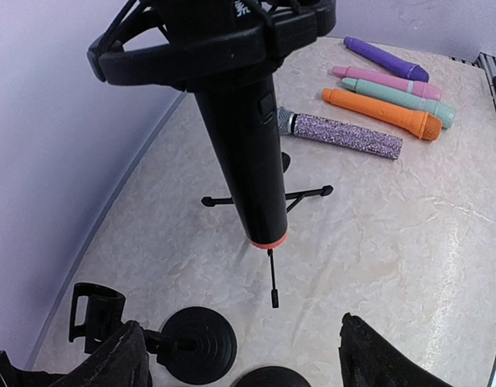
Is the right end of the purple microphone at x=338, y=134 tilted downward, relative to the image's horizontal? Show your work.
Ends: right x=400, y=151; left x=276, y=118
Result: Yes.
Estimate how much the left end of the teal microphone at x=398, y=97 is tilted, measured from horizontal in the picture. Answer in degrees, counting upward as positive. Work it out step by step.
Ends: left x=342, y=81; right x=454, y=116
Result: 17
